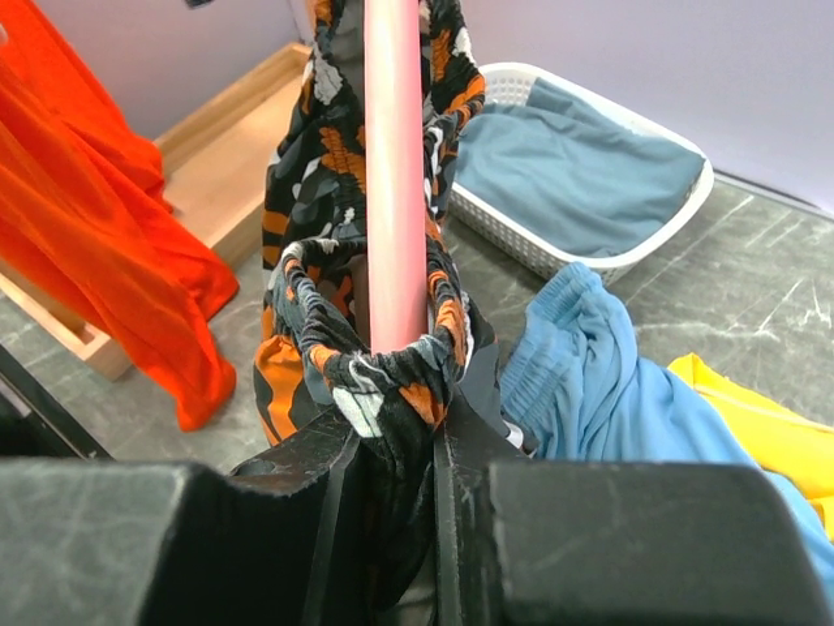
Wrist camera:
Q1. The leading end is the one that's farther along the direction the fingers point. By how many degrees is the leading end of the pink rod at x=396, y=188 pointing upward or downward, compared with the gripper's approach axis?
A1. Up by 34°

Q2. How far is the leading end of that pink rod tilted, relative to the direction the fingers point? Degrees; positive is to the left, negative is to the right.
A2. 2

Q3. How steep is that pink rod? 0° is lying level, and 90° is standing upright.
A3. 27°

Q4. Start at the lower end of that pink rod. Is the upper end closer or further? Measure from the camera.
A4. Further

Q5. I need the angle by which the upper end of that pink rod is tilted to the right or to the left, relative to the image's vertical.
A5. Left by 2°

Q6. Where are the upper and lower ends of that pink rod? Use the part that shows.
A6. x=391, y=0 and x=401, y=351

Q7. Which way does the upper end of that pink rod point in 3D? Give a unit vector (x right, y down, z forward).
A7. [-0.03, -1.00, 0.09]

